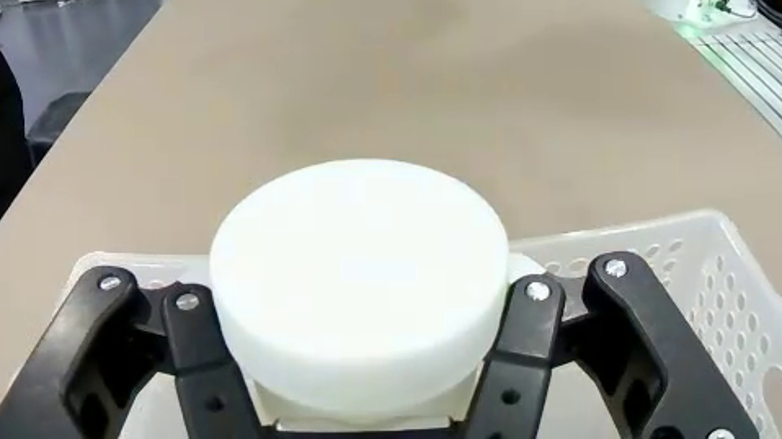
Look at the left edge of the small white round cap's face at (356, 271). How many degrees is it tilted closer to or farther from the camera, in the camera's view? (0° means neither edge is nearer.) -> 6 deg farther from the camera
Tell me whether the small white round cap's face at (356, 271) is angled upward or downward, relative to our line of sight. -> Upward
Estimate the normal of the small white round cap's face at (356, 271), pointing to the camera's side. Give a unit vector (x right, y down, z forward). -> (-0.04, -0.75, -0.65)
